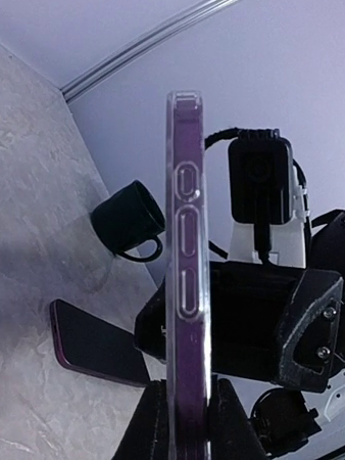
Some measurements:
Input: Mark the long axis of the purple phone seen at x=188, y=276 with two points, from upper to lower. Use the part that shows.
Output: x=187, y=92 and x=189, y=459
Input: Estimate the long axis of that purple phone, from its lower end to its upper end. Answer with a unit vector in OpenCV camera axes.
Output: [0.00, -0.97, 0.26]
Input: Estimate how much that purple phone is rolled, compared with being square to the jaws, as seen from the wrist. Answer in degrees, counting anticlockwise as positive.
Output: -1
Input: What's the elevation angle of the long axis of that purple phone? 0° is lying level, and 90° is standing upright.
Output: 26°
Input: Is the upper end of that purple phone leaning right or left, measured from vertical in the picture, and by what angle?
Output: 0°
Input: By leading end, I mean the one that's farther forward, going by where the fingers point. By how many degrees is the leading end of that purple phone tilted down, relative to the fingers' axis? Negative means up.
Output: -47
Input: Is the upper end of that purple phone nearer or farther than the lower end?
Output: farther
